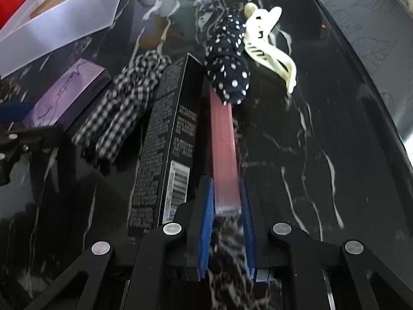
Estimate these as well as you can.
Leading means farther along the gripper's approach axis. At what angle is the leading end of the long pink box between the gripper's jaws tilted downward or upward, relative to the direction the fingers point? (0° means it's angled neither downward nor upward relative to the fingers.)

Up by 41°

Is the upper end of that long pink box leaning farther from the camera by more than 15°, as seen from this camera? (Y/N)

Y

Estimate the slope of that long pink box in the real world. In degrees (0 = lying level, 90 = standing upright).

2°

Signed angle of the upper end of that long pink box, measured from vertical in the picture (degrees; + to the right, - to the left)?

-4

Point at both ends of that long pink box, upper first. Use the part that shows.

x=219, y=87 and x=228, y=215

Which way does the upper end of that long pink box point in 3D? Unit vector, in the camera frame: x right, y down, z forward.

x=-0.03, y=-0.90, z=0.43

